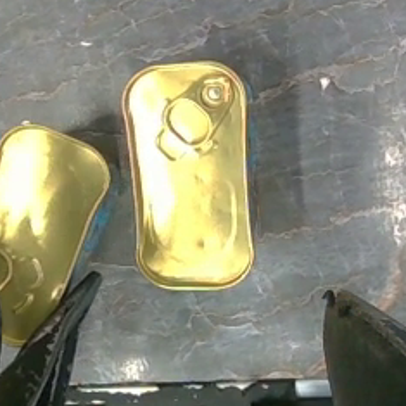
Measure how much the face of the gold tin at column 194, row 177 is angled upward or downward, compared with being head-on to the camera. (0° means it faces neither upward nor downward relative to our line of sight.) 7 degrees downward
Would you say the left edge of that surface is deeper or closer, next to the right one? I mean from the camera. deeper
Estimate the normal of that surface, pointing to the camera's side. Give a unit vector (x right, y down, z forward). x=-0.20, y=0.16, z=-0.97
